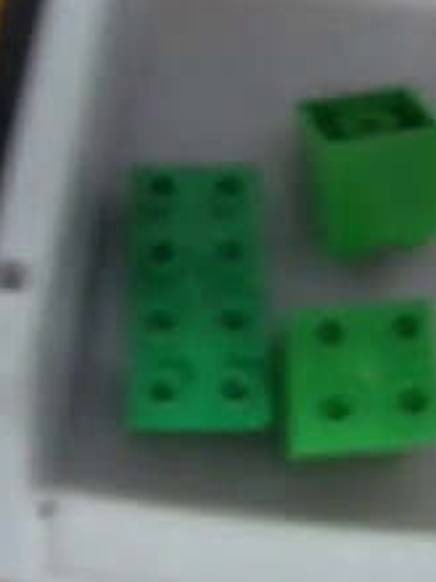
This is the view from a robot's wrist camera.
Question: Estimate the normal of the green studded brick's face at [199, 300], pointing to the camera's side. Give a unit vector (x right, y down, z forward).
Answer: x=0.03, y=-0.22, z=-0.98

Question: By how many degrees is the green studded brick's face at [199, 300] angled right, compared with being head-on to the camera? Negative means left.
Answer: 1

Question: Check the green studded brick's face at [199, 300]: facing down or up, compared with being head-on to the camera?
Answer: up

